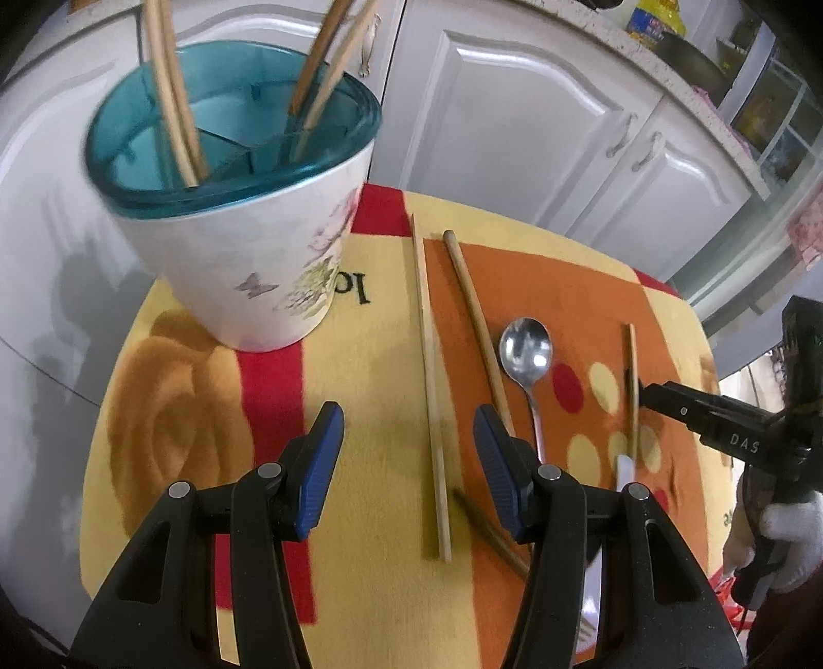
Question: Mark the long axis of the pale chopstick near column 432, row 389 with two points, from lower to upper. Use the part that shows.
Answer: column 444, row 561 and column 415, row 215

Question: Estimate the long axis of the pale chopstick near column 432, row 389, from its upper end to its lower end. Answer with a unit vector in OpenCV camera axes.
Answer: x=0.06, y=0.88, z=-0.47

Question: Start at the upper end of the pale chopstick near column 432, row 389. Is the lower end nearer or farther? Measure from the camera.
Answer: Nearer.

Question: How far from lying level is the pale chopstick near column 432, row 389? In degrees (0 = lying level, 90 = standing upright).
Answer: 0°.

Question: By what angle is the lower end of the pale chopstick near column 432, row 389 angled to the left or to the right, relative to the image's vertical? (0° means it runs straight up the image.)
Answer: Right by 5°.

